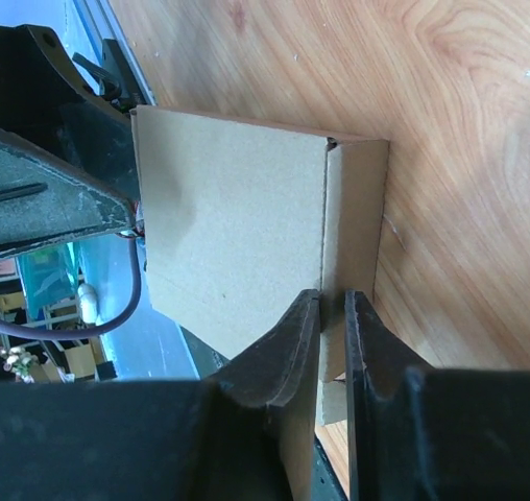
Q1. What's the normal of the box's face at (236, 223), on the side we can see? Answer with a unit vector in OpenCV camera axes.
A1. (-0.77, 0.22, -0.59)

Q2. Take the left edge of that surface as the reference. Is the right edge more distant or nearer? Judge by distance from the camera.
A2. Nearer

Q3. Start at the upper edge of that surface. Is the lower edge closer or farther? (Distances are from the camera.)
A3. Farther

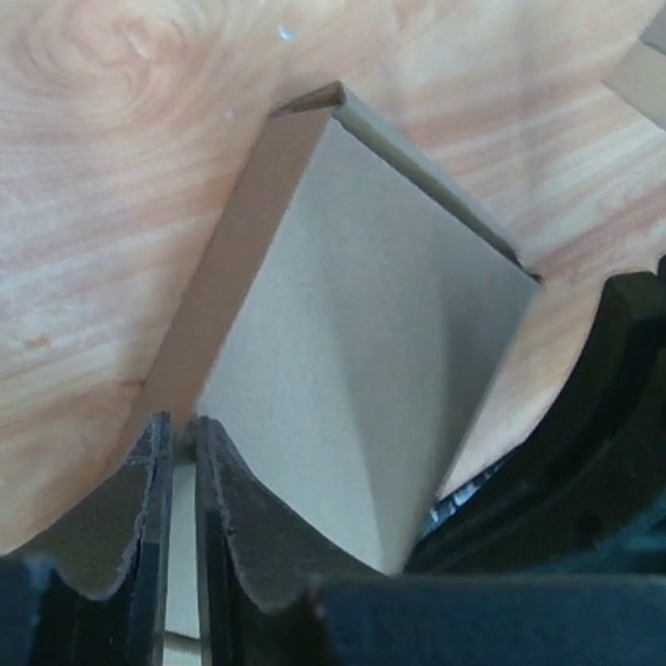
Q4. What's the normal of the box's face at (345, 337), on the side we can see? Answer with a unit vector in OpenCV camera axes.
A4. (0.61, 0.14, -0.78)

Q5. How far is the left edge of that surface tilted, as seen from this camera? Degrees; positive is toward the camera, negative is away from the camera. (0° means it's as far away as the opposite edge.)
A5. 39

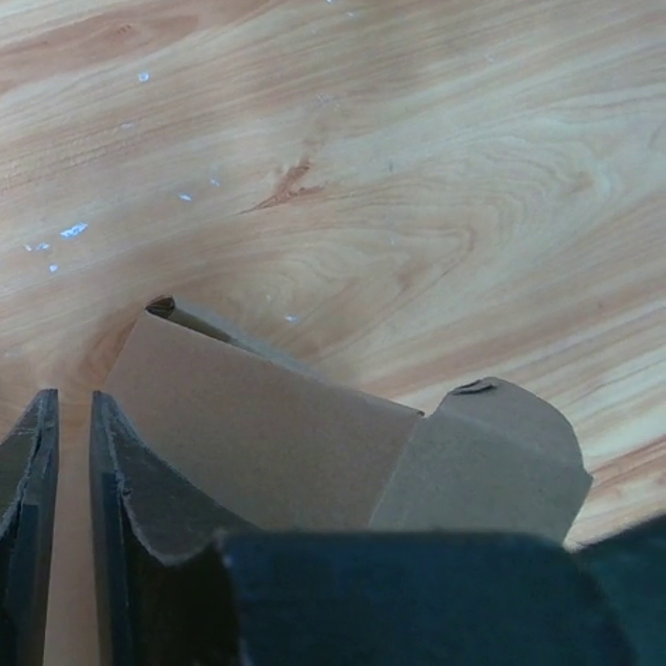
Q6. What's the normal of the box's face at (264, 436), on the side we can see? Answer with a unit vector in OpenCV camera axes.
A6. (-0.55, -0.47, -0.69)

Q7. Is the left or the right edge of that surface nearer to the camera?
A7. Right

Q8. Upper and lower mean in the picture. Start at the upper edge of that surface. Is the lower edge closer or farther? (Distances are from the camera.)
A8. Closer

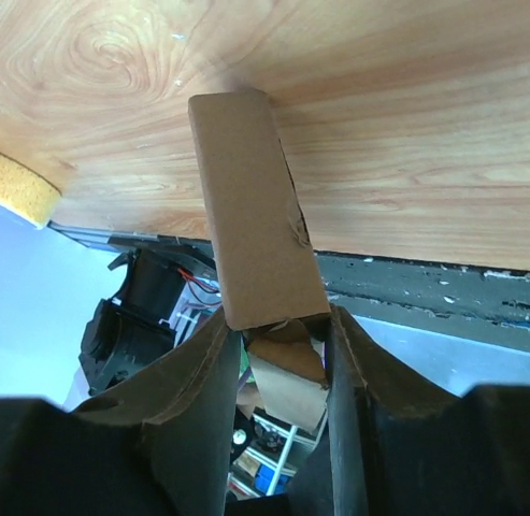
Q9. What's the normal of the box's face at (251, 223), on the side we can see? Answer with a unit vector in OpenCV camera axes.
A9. (0.04, -0.38, -0.92)

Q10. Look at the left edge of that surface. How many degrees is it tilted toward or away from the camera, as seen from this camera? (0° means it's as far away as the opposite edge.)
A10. Toward by 1°

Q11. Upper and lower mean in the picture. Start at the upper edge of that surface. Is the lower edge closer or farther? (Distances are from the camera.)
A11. Closer

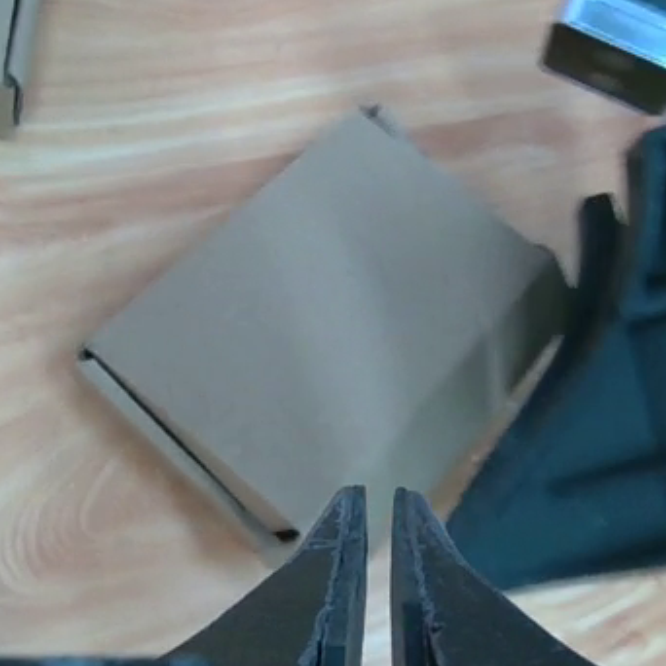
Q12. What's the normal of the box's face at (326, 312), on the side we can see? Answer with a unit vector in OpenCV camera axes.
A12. (0.13, -0.43, -0.89)

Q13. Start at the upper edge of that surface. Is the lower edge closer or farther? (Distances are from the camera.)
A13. Closer

